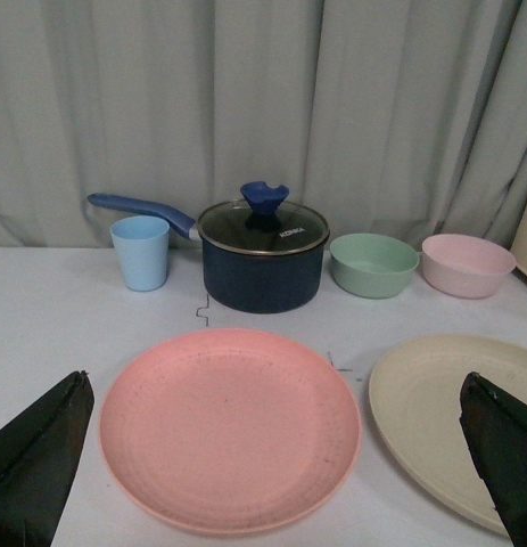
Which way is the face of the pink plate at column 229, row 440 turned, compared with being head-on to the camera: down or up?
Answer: up
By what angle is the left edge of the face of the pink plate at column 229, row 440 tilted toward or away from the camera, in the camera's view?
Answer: 1° toward
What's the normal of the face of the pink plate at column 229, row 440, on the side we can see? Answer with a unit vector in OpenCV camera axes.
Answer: [0.06, -0.86, -0.50]
